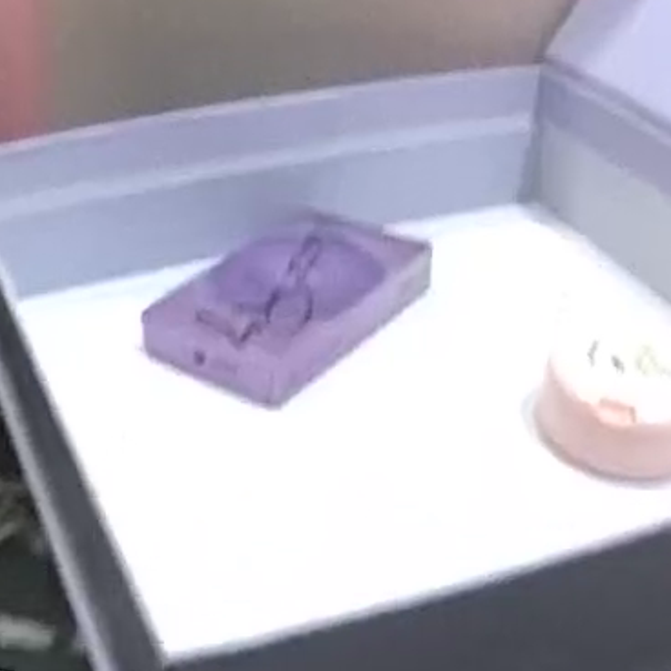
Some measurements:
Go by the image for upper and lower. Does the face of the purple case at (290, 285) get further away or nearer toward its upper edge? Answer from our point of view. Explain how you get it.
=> Normal (right, down, forward): x=0.04, y=-0.84, z=-0.55
Result: Further away
